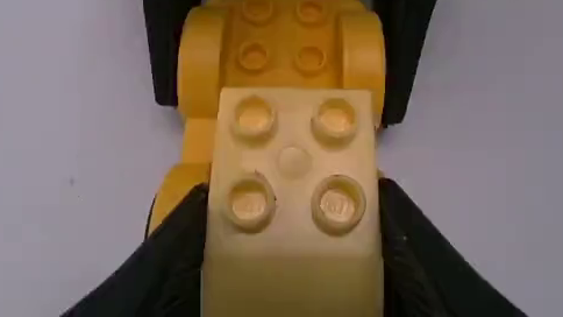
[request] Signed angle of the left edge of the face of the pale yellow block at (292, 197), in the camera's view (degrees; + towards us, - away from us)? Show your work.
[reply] Normal (right, down, forward): x=-0.02, y=-0.25, z=-0.97
Result: 0
